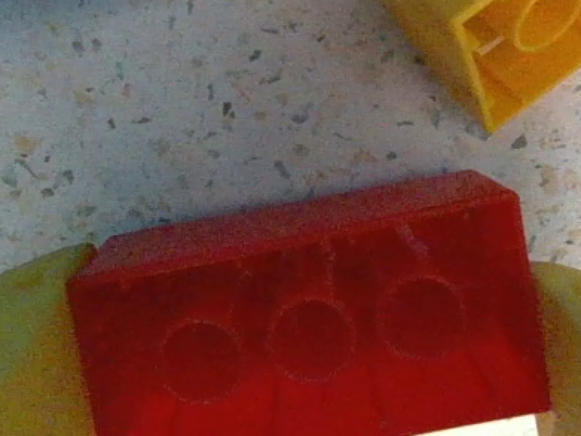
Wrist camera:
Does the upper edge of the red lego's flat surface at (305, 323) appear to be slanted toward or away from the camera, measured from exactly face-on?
toward the camera
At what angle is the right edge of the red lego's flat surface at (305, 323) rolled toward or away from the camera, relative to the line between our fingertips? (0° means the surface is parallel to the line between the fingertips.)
2° away from the camera
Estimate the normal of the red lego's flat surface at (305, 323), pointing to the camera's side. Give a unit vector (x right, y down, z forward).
[-0.01, 0.19, -0.98]
